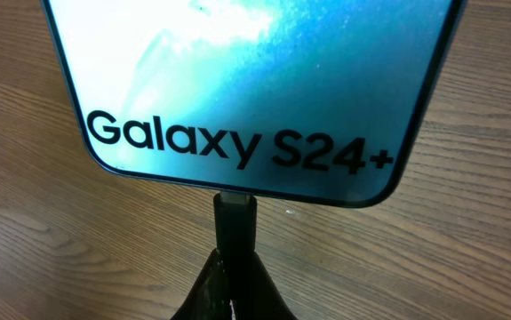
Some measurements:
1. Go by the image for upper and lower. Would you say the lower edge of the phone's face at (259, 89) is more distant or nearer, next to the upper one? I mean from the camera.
more distant
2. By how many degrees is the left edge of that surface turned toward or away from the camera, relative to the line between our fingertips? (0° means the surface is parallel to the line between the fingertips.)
away by 8 deg
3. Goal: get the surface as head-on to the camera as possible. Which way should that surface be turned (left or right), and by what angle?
turn it right by 5 deg
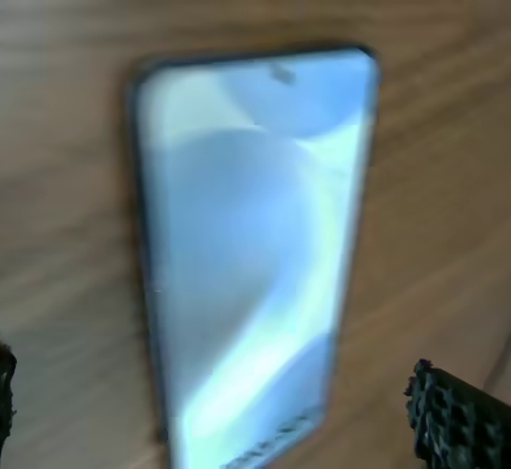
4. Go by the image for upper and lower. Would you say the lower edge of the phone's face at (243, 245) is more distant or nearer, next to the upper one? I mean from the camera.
more distant
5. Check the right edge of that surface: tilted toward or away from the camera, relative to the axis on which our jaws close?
away
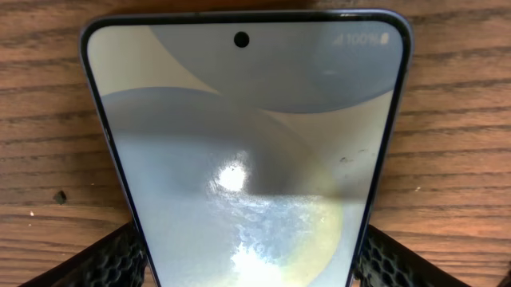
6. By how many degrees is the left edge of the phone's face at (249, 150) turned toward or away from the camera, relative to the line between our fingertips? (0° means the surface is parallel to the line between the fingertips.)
away by 1 deg
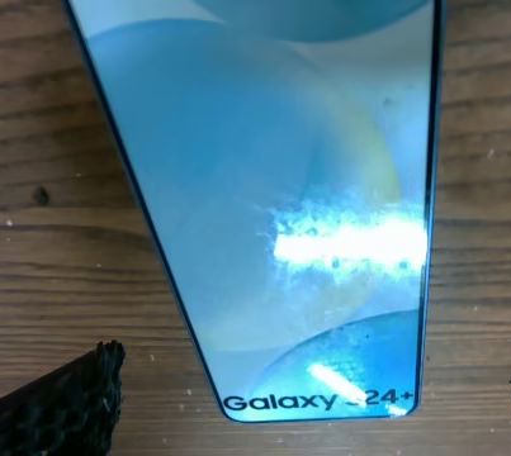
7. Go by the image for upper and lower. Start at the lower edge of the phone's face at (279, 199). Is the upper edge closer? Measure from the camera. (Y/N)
Y
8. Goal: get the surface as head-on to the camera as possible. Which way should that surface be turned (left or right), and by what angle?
turn it right by 6 deg
